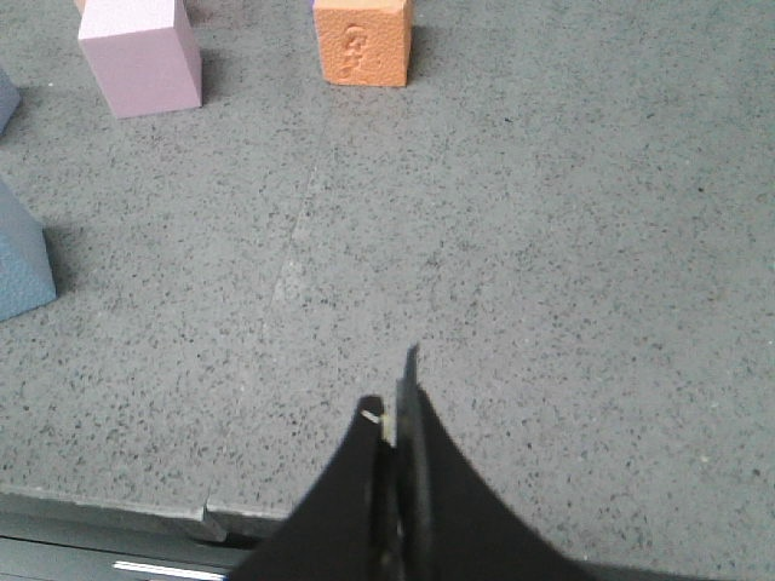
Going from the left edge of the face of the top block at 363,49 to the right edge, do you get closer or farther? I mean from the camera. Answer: Closer.
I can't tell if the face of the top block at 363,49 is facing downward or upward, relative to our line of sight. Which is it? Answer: Downward.
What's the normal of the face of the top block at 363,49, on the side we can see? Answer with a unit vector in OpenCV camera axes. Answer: [-0.10, 0.83, -0.55]
